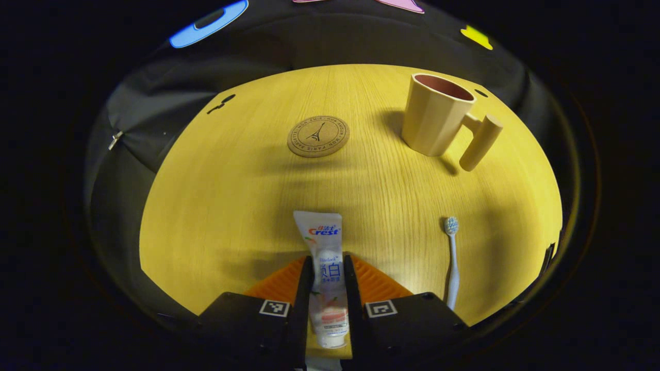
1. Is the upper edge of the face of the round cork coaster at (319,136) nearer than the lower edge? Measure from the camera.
no
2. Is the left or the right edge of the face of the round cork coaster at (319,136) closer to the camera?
the right edge
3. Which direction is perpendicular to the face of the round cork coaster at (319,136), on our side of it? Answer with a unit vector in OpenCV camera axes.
x=-0.12, y=-0.43, z=-0.89
